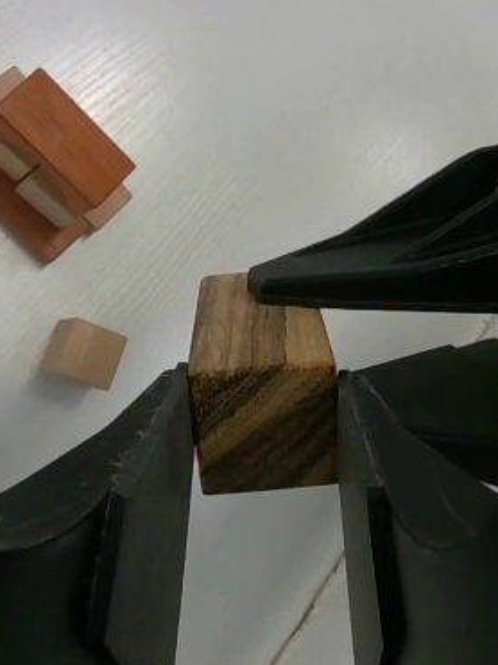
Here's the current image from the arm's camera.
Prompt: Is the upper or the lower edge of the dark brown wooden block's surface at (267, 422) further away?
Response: the lower edge

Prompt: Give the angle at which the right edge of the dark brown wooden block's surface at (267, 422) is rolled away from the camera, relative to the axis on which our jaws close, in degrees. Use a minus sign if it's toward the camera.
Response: 3

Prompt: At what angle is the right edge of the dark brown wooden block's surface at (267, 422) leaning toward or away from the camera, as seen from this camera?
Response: 2 deg away from the camera

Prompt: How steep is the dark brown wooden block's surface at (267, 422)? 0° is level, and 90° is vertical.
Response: 38 deg

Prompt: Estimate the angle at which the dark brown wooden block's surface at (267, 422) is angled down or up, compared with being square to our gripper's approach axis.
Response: 30 deg up

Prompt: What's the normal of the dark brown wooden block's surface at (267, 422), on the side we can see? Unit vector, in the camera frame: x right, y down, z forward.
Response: [0.00, 0.38, -0.92]

